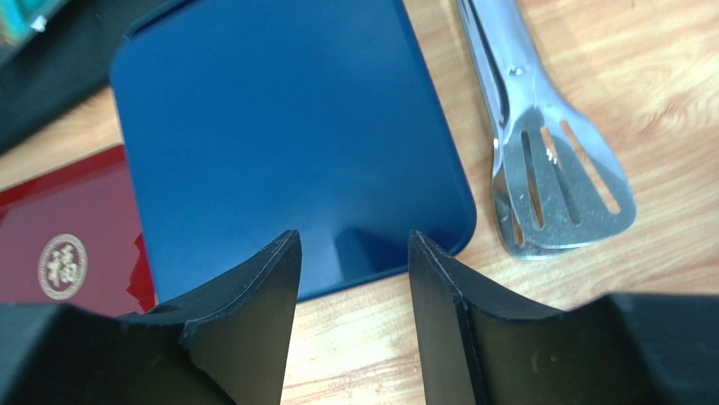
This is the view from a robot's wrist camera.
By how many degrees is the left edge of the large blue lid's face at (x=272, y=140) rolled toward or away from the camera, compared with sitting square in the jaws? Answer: away from the camera by 15°
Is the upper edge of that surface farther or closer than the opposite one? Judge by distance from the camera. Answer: farther
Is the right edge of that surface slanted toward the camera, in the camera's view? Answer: yep
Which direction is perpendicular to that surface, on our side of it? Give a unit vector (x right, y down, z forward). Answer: [-0.26, -0.11, -0.96]
